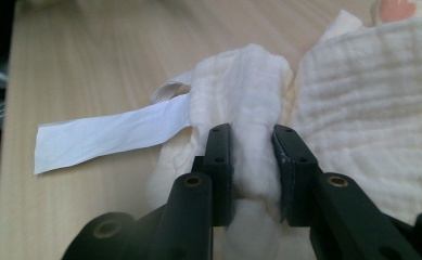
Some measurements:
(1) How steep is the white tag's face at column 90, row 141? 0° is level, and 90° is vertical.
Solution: 3 degrees
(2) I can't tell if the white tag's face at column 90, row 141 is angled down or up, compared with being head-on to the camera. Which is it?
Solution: Up
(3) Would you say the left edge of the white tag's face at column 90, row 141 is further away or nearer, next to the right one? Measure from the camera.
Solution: Further away
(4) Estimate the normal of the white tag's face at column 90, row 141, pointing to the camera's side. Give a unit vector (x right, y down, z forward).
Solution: (-0.20, -0.45, -0.87)
